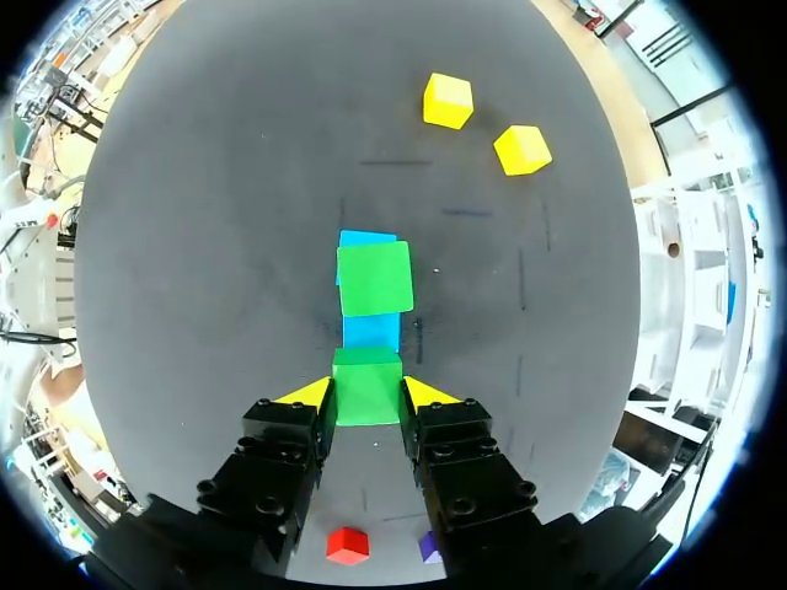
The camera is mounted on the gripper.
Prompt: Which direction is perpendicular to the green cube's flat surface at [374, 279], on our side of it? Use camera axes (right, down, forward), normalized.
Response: (0.13, 0.05, -0.99)

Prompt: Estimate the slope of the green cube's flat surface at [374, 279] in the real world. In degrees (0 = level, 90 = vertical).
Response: 1°.

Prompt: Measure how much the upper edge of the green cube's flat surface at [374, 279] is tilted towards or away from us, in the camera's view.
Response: 0°.

